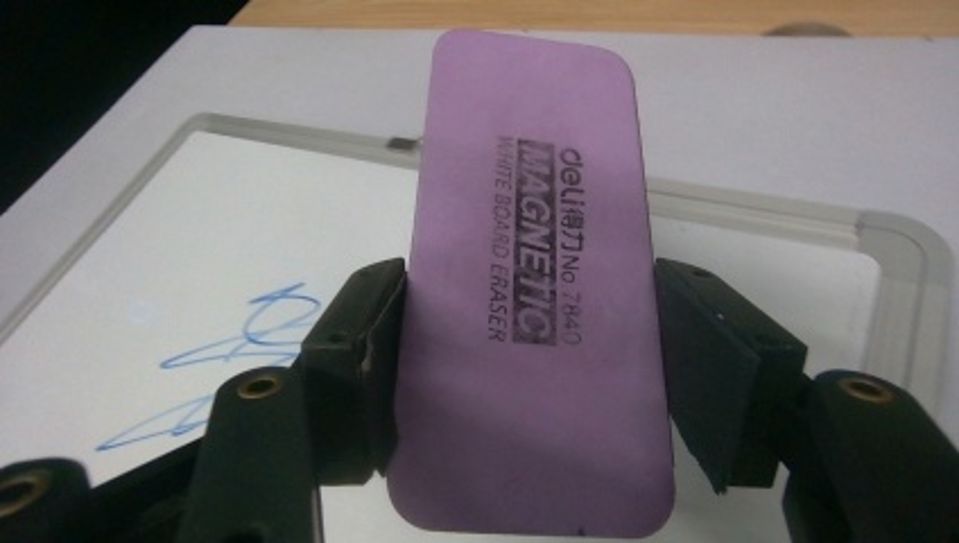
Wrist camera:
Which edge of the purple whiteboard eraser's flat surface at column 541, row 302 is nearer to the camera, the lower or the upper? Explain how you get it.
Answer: Normal (right, down, forward): [0.06, -0.31, -0.95]
Result: the lower edge
